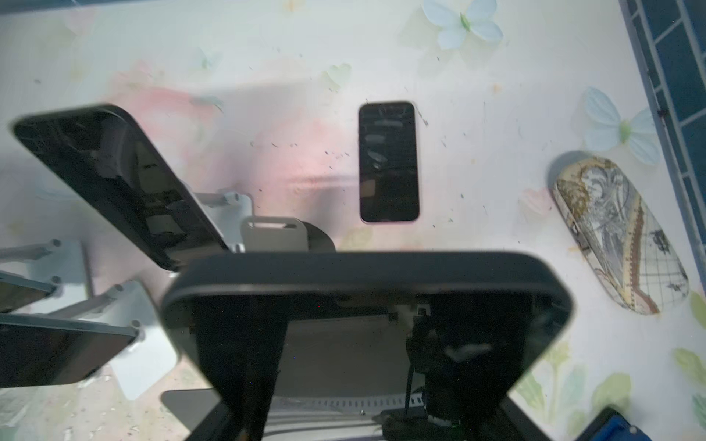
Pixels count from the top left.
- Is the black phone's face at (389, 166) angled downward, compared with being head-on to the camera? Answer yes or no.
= No.
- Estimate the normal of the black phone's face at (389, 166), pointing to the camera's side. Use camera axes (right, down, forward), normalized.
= [-0.09, -0.21, -0.97]
